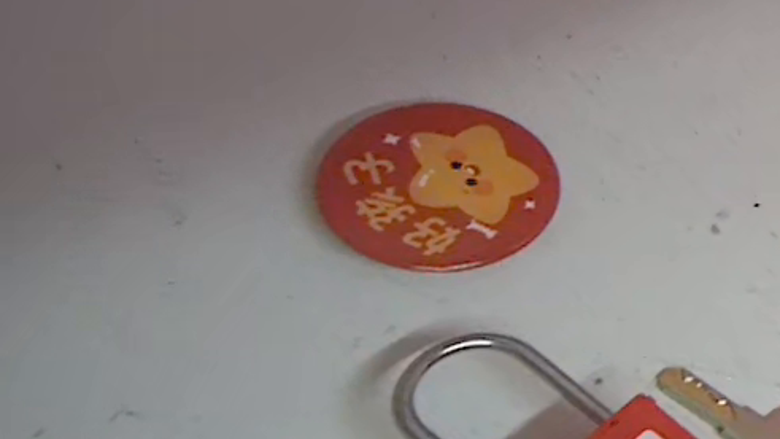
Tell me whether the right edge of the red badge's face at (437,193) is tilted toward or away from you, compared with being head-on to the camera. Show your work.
Normal (right, down, forward): (0.22, -0.45, -0.87)
Result: Away from me
